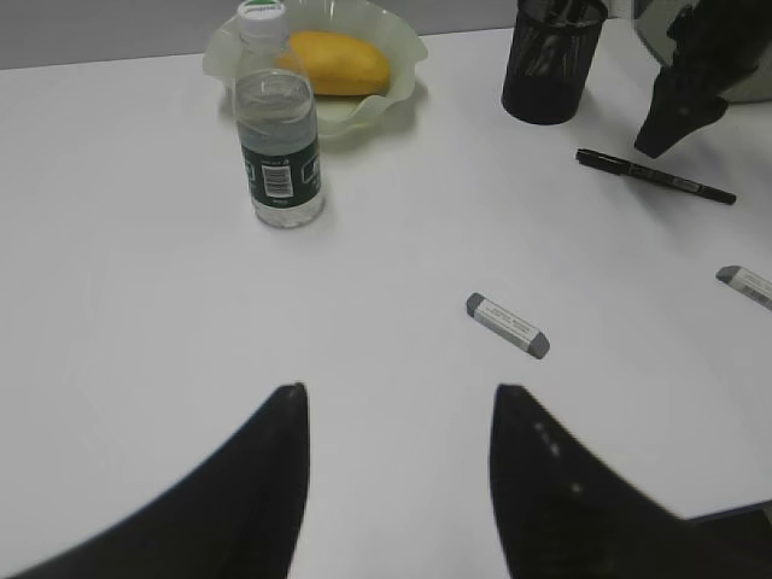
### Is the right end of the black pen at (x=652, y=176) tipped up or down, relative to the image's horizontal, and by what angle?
16 degrees down.

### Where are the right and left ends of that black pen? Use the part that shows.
(x=736, y=200) and (x=576, y=154)

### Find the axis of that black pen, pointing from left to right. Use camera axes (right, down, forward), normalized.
[0.91, 0.35, -0.24]

